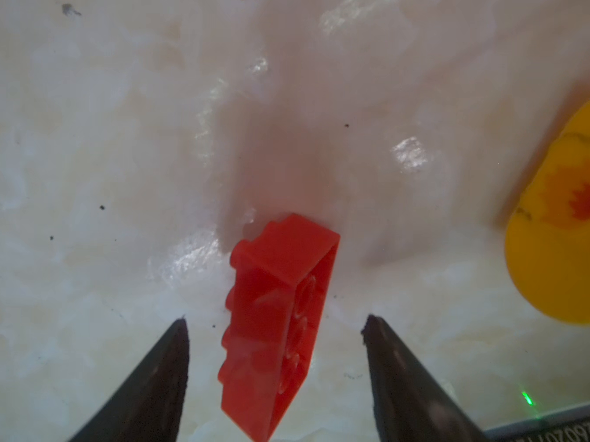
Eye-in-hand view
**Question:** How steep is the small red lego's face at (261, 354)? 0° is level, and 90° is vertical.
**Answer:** 25 degrees

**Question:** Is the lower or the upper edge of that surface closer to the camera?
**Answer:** The upper edge

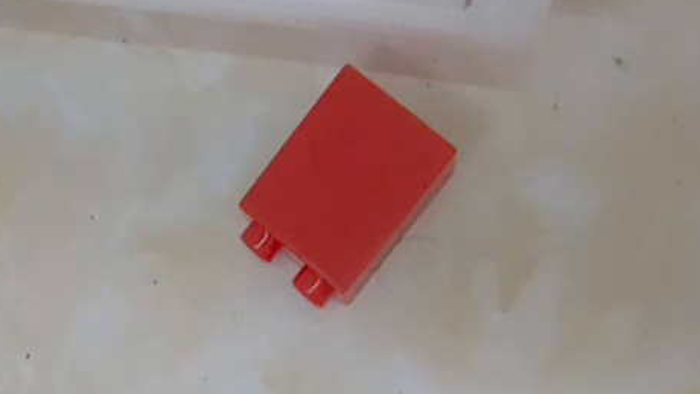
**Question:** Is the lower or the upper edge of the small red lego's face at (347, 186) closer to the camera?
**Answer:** The lower edge

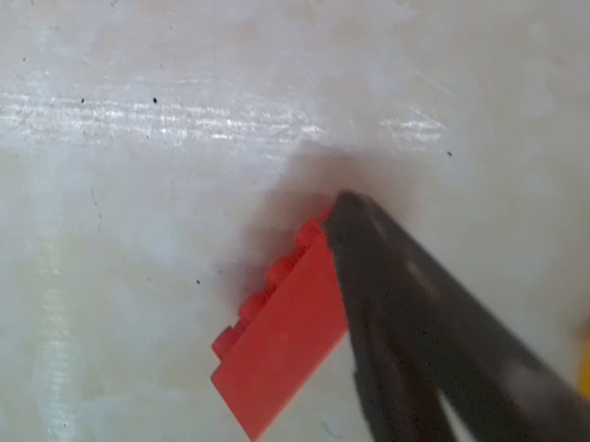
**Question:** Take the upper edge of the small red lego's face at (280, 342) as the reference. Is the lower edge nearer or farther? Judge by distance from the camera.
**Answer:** Farther

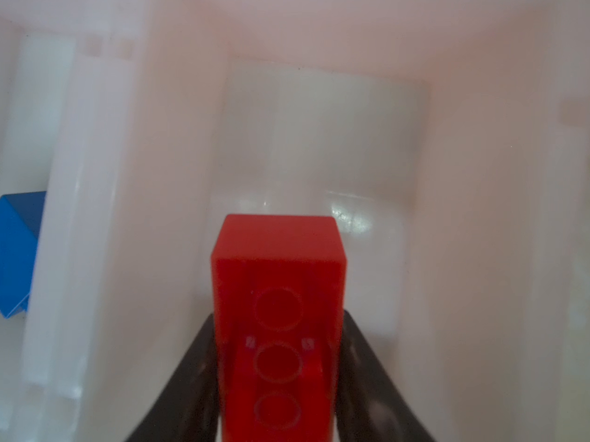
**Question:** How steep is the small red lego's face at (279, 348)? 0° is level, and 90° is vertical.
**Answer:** 14 degrees

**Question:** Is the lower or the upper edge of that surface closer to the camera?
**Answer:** The upper edge

